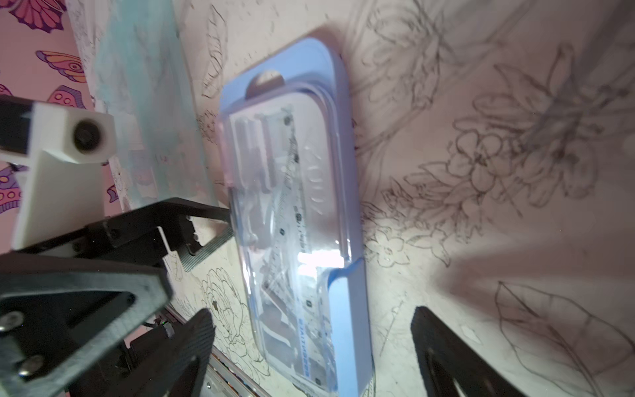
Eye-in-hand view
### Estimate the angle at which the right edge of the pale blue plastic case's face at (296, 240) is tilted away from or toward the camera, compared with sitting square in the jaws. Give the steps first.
Normal (right, down, forward): (-0.59, 0.21, -0.78)
Line between the fingertips: (1.00, 0.01, 0.02)
Result: toward the camera by 37 degrees

